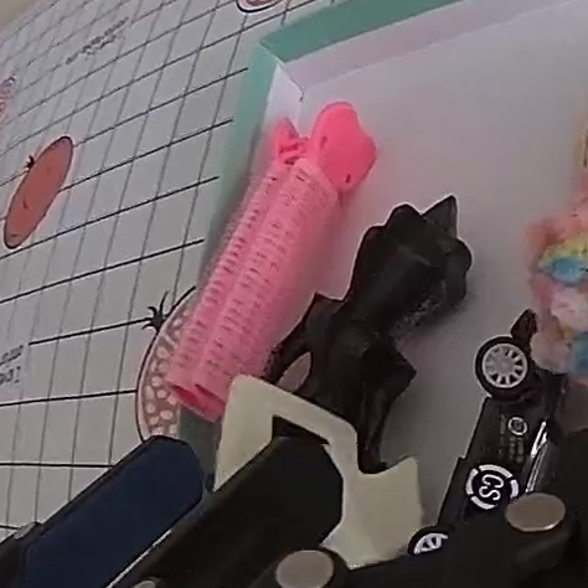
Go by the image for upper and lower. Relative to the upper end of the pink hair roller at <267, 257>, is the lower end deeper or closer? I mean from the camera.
closer
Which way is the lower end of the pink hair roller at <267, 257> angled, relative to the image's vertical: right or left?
left
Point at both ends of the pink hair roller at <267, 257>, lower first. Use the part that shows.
<196, 414> and <349, 106>
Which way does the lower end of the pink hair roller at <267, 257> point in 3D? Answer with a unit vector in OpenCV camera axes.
[-0.38, 0.78, -0.50]
